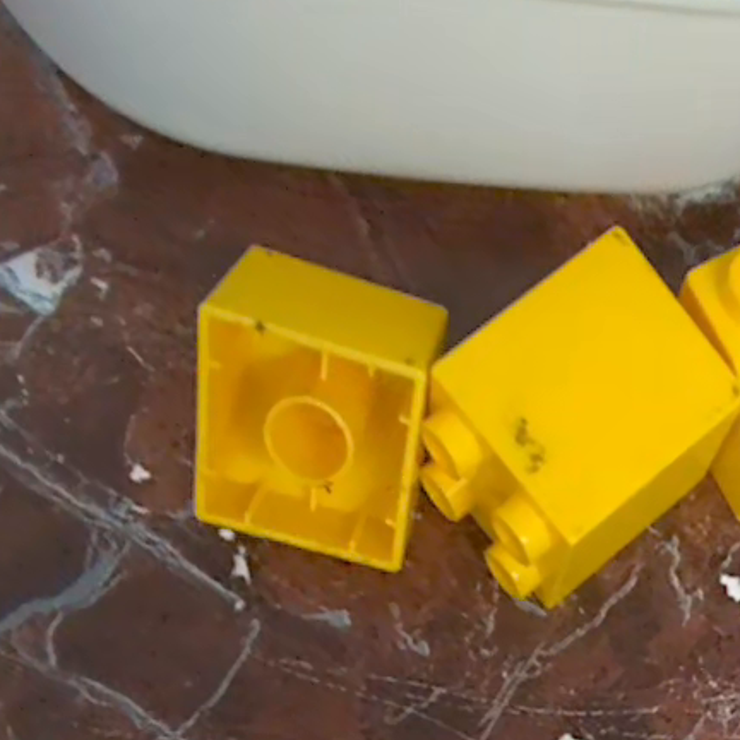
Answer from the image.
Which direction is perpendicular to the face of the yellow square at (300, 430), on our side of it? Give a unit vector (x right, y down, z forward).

[-0.19, 0.30, -0.93]

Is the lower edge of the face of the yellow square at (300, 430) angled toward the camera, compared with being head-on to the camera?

No.

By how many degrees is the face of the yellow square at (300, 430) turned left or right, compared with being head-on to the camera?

15 degrees left.

